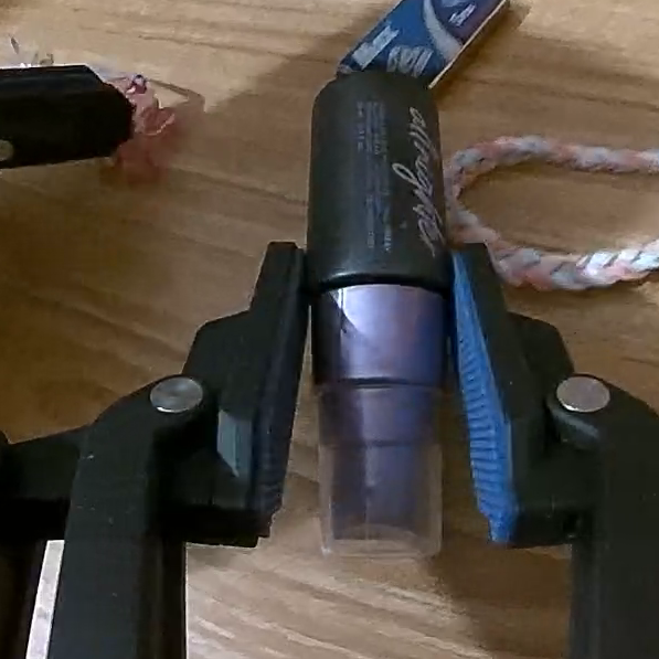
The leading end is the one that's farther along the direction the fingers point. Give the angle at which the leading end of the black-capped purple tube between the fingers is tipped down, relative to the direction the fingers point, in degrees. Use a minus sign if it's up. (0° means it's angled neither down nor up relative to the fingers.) -45
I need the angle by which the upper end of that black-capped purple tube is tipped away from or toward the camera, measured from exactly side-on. away by 14 deg
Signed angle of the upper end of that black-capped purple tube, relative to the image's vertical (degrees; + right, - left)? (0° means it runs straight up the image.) 0
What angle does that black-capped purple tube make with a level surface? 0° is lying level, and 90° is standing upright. 12 deg
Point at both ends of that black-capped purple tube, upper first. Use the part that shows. (375,71) and (379,556)
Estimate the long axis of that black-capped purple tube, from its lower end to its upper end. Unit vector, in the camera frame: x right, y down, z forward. x=0.02, y=-0.98, z=0.19
